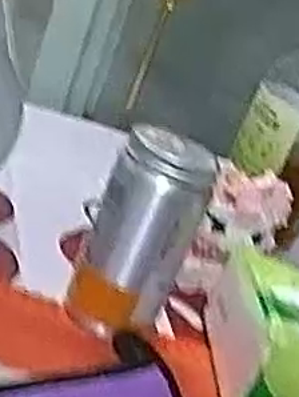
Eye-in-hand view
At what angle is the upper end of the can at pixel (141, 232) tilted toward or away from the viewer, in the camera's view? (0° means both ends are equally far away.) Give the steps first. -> Ends: upper (178, 133); lower (103, 332)
Axis, lower to upper (right, down, forward): [0.36, -0.90, -0.27]
Result: 18 deg toward the viewer
